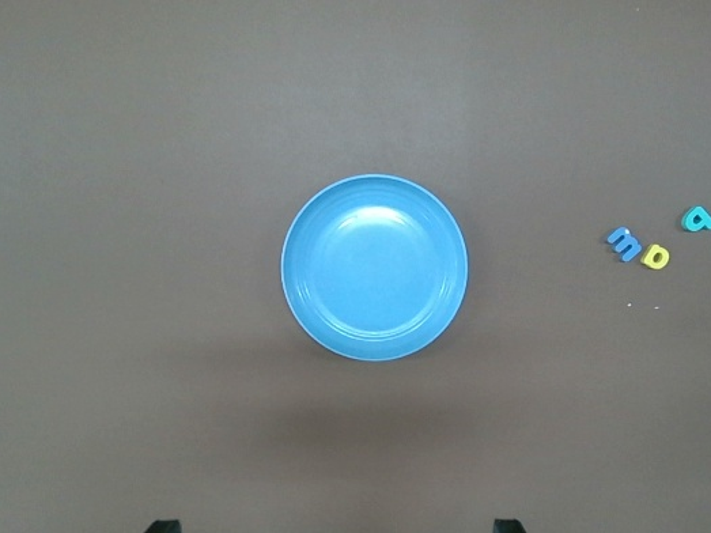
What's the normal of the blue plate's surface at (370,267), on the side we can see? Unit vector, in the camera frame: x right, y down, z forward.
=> x=-0.02, y=0.06, z=-1.00
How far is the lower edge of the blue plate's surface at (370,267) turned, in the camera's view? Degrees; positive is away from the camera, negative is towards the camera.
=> 3
